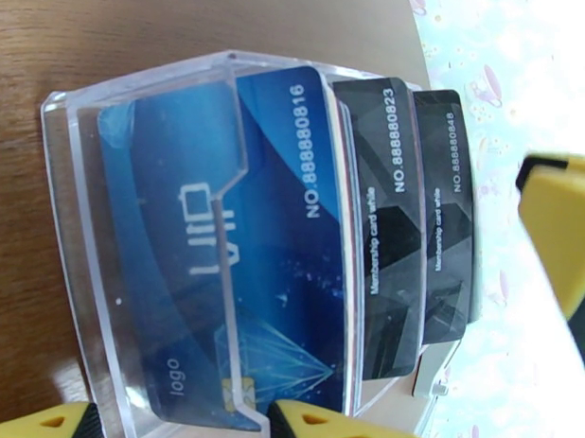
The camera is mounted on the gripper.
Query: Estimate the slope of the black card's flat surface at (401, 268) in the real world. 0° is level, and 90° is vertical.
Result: 39°.
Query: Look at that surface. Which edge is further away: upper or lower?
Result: Lower.
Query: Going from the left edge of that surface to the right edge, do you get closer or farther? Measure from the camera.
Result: Farther.
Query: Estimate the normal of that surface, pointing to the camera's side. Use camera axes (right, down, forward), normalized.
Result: x=0.35, y=0.17, z=-0.92
